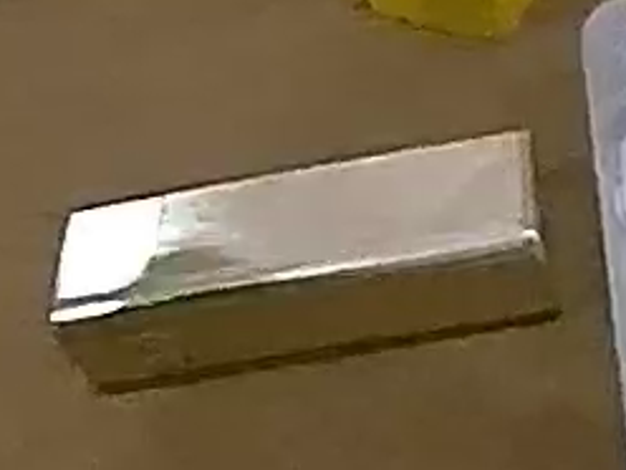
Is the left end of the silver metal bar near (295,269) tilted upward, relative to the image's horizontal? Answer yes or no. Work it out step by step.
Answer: Ends: left (47,314); right (545,224)
Result: no
